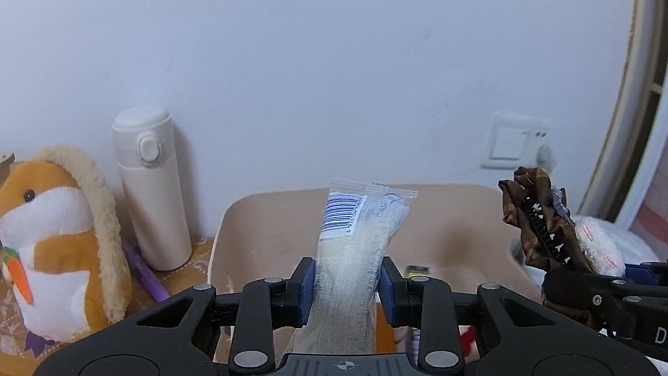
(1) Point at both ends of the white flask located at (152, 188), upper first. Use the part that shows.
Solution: (140, 106) and (171, 269)
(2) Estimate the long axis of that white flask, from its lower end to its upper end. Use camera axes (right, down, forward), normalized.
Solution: x=0.10, y=-0.86, z=-0.49
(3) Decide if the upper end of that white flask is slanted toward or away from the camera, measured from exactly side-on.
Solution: toward
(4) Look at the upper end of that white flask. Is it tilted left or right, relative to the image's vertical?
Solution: left
